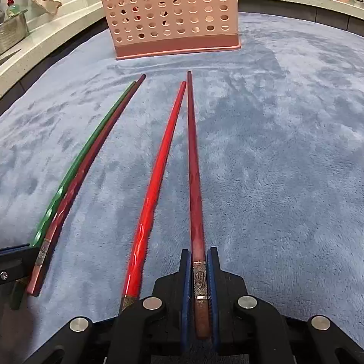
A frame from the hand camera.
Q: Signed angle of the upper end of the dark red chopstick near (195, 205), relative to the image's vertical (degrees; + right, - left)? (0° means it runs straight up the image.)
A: -3
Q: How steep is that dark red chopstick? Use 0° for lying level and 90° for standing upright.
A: 2°
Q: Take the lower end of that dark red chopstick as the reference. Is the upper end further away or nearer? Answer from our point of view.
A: further away
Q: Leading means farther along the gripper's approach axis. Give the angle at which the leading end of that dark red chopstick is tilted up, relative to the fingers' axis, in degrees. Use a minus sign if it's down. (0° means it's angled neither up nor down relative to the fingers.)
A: 41
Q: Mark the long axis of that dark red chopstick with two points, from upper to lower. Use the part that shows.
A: (189, 71) and (203, 338)
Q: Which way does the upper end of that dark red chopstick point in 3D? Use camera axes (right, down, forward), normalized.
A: (-0.01, -0.78, 0.63)
